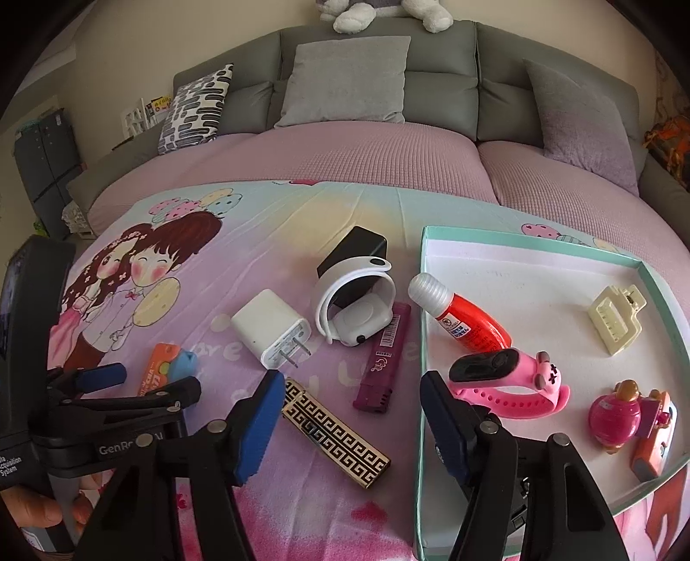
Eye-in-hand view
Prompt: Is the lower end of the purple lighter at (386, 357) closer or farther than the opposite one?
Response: closer

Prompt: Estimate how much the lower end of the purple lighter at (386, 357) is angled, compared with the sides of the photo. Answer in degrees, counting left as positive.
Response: 19

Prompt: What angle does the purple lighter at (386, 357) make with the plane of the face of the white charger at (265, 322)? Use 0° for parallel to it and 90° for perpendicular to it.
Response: 0°

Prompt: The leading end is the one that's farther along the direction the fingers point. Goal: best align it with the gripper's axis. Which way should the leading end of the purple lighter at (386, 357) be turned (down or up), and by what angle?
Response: turn it 39° down

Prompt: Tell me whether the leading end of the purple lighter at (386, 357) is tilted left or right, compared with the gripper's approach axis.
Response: right

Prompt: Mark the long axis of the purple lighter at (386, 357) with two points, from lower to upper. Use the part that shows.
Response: (366, 412) and (404, 303)

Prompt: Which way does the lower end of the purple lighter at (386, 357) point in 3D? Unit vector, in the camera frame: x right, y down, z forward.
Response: (-0.37, 0.70, -0.61)

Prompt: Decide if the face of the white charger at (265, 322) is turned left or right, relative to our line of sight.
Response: left

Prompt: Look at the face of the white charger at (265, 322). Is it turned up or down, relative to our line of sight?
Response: up

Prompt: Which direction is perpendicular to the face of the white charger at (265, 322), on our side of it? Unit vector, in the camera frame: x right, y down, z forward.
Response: (-0.09, -0.68, -0.73)

